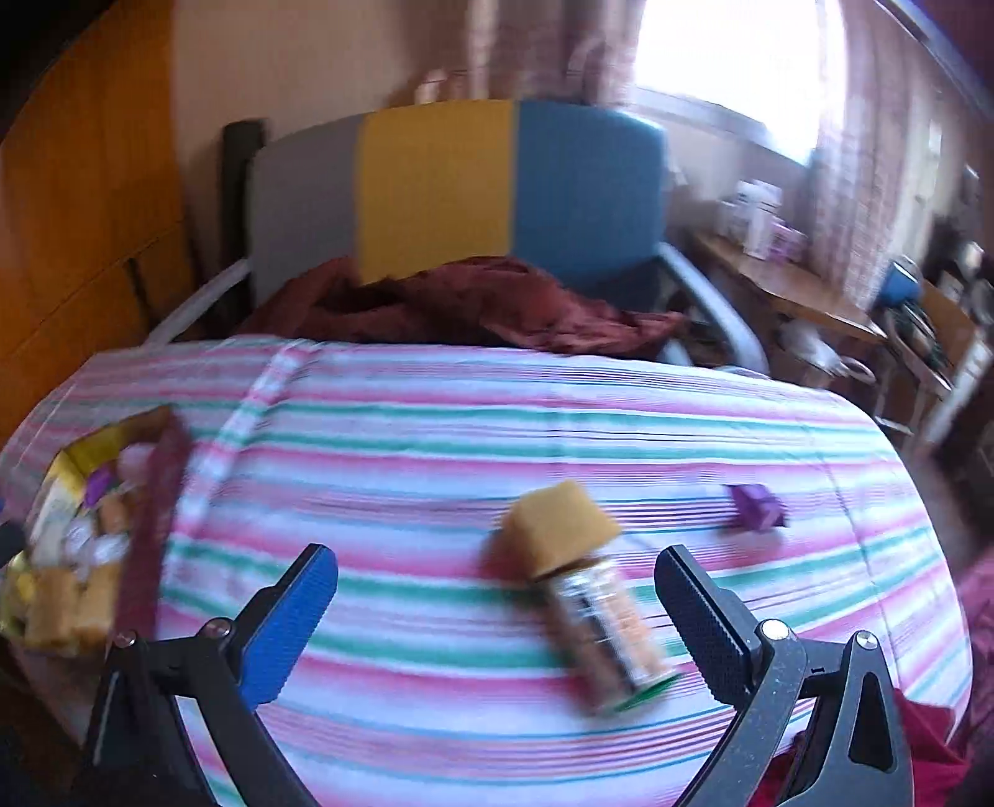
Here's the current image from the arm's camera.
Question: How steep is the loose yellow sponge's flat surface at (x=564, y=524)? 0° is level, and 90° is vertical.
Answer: 3°

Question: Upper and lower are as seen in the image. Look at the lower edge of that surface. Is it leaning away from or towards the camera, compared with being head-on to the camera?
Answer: towards

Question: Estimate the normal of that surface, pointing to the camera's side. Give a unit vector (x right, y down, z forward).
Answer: [0.07, -0.73, -0.68]

